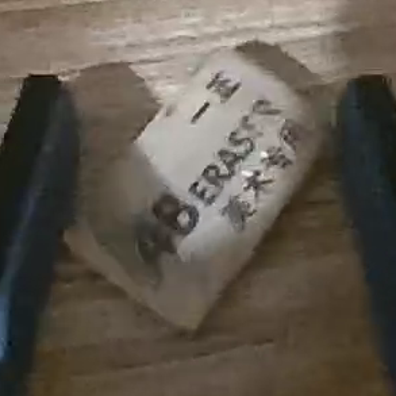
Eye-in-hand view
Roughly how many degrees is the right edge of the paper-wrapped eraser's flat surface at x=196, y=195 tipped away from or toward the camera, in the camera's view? 3° away.
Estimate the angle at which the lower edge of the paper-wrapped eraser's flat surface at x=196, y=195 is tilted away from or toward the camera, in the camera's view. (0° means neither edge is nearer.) 12° toward.
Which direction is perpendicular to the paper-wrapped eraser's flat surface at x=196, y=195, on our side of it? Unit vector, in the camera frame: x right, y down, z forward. (0.05, -0.21, -0.98)
